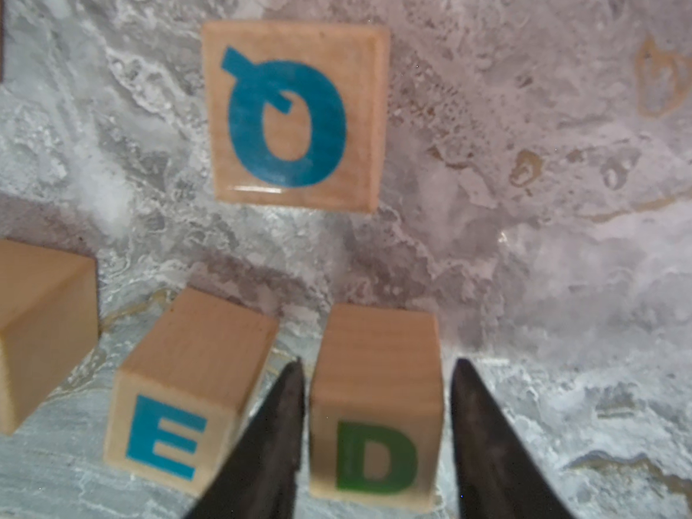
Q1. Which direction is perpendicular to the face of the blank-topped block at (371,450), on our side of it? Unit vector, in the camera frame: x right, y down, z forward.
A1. (-0.14, 0.47, -0.87)

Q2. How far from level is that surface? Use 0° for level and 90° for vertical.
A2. 3 degrees

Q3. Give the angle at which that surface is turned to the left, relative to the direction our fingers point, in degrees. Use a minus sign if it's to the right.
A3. 4

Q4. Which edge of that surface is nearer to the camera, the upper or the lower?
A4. upper

